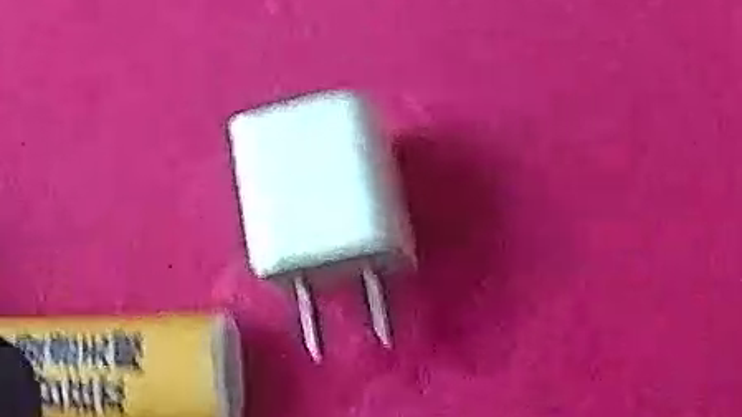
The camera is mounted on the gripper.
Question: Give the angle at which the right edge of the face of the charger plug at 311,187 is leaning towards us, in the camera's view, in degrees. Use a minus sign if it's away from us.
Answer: 15

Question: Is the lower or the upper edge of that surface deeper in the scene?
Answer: the upper edge

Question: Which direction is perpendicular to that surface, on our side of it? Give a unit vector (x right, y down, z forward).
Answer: x=-0.20, y=-0.22, z=-0.96

